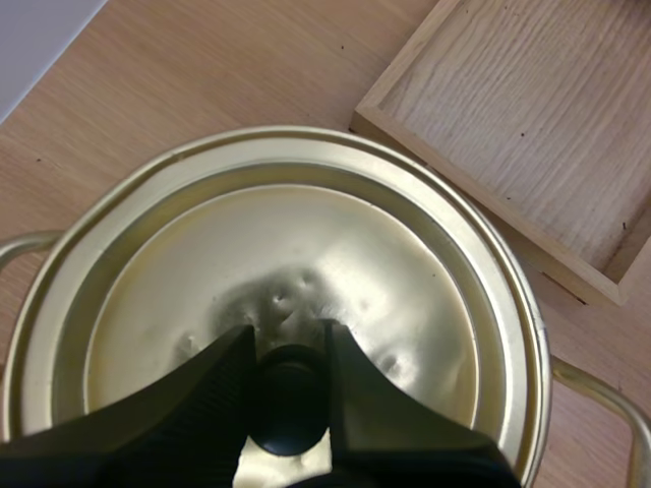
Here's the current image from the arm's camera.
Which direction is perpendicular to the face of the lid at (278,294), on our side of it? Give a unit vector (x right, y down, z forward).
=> x=0.05, y=-0.06, z=-1.00
